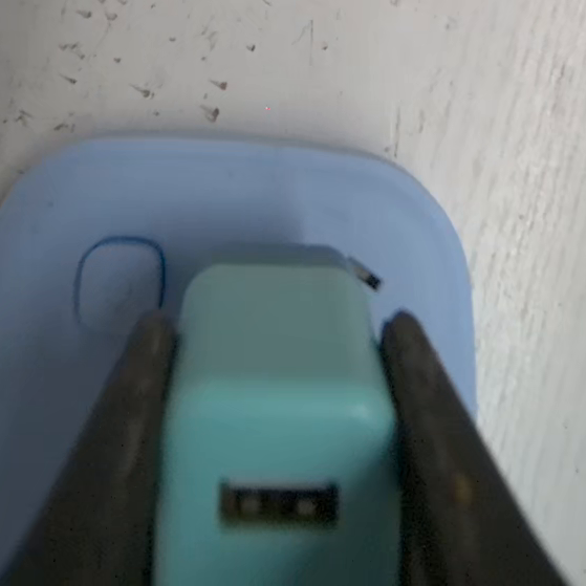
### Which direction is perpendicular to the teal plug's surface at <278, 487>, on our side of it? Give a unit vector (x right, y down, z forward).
x=0.02, y=0.36, z=-0.93

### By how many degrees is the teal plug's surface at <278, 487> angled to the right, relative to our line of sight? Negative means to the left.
0

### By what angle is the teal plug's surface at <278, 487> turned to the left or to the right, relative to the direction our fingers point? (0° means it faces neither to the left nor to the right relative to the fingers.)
1° to the left

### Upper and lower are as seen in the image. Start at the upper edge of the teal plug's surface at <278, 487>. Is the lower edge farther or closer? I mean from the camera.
Farther

